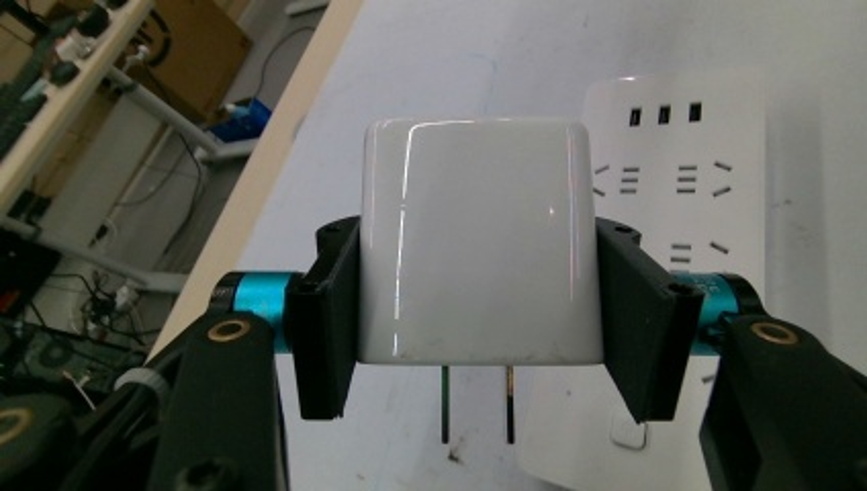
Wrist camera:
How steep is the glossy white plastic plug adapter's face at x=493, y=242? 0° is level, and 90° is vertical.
40 degrees.
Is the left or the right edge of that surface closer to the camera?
Left.
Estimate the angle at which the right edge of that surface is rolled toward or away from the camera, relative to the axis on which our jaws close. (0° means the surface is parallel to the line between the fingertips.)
6 degrees away.
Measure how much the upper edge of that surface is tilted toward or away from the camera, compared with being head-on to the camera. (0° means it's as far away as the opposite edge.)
8 degrees away.
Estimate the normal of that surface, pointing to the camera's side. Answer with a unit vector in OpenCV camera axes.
[0.11, -0.12, -0.99]
